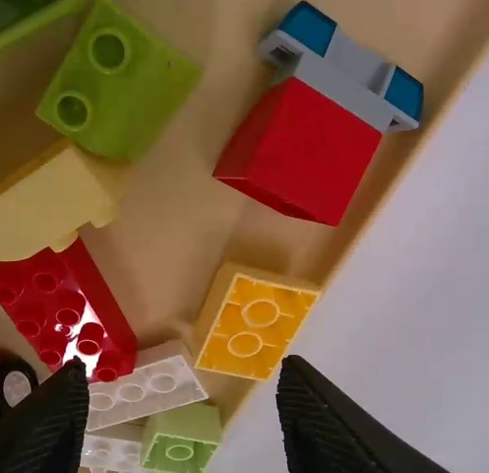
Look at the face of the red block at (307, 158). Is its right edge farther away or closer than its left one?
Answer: Farther away.
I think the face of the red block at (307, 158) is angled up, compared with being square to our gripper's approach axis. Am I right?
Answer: Yes.
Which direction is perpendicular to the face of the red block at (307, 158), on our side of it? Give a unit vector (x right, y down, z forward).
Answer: (0.31, 0.20, -0.93)
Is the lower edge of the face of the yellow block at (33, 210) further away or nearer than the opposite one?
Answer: Further away.
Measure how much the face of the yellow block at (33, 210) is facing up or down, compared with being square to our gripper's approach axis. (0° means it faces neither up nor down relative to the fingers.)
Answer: 7 deg down.
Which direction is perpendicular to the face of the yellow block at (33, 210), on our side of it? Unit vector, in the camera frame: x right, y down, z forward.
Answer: (0.14, 0.54, -0.83)
